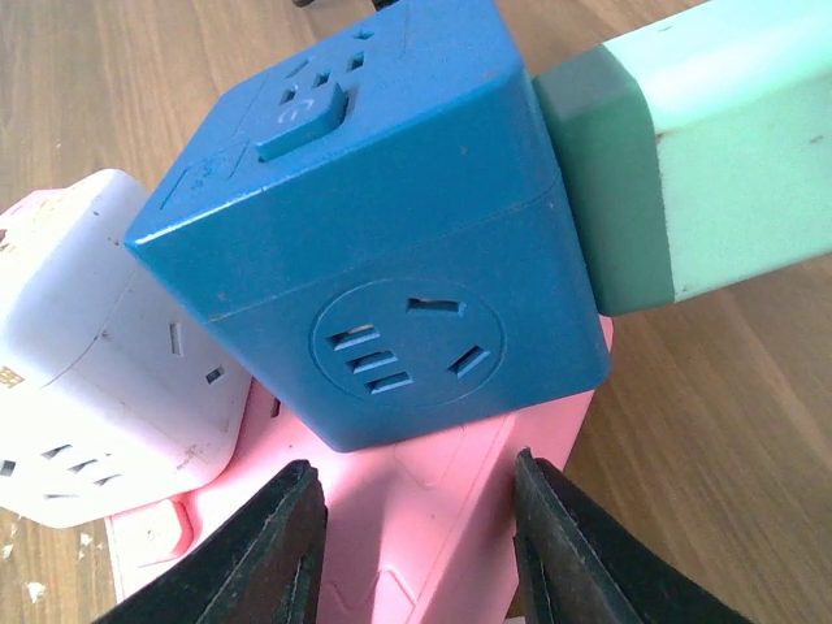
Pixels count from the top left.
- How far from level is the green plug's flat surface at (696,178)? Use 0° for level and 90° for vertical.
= 56 degrees.
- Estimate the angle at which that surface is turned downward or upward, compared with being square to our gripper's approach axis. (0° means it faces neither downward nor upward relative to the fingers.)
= 8 degrees down.
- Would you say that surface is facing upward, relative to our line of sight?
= No.
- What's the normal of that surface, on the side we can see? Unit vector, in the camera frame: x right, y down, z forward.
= [-0.02, 0.56, -0.83]
